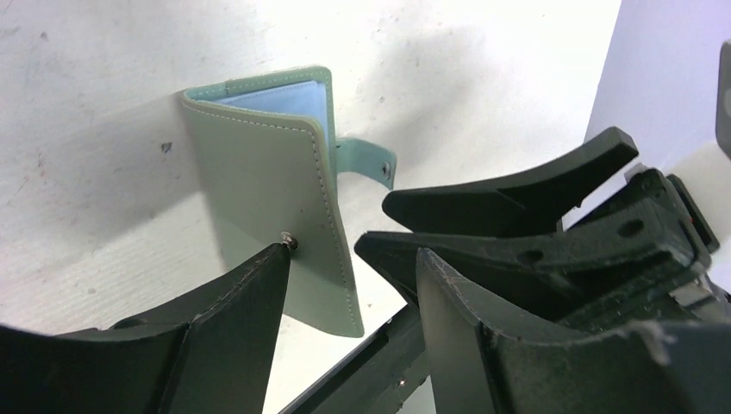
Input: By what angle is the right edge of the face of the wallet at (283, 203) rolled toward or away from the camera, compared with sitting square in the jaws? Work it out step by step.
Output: Normal (right, down, forward): [-0.54, 0.46, -0.70]
Line between the fingertips: [1.00, 0.01, -0.01]
Result: 32° toward.
